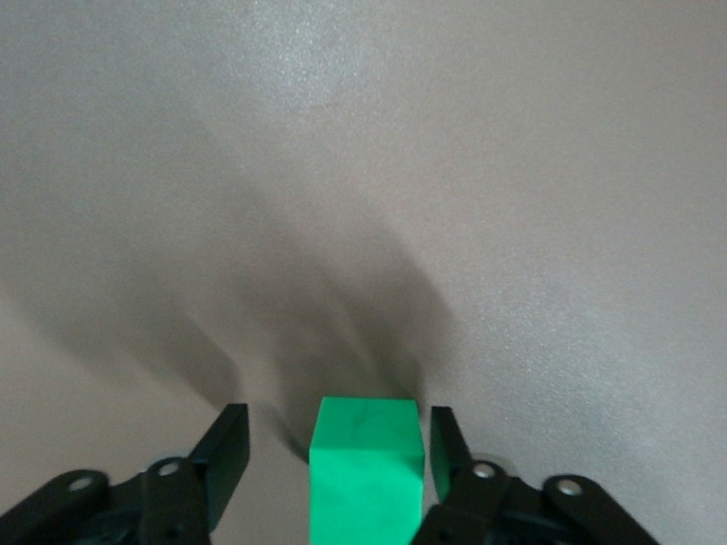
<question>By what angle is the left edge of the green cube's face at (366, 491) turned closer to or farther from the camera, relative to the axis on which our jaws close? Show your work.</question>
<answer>Normal (right, down, forward): x=-0.06, y=0.10, z=-0.99
Line between the fingertips: x=1.00, y=-0.02, z=-0.01
Result: 3° farther</answer>
